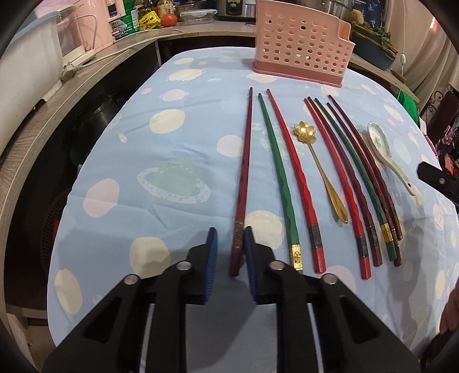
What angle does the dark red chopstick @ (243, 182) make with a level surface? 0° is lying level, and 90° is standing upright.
1°
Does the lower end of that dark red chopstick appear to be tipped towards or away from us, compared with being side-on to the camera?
towards
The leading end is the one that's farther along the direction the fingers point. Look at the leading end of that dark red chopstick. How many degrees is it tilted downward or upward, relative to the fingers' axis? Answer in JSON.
{"direction": "up", "degrees": 45}
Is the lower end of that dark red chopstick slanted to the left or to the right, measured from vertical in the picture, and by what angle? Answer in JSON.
{"direction": "left", "degrees": 5}
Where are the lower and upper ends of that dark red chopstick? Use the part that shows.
(233, 276) and (251, 87)
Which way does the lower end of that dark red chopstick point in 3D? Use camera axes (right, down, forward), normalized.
x=-0.12, y=0.86, z=-0.49
